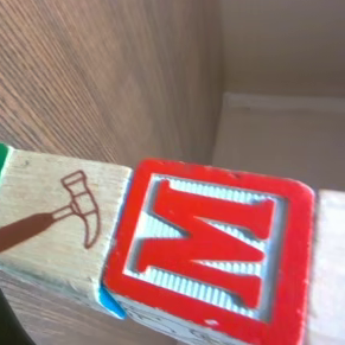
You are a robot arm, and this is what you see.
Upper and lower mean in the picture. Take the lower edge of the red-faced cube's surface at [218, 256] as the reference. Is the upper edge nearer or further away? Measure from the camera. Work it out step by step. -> Normal (right, down, forward): [-0.08, -0.41, -0.91]
Result: Further away
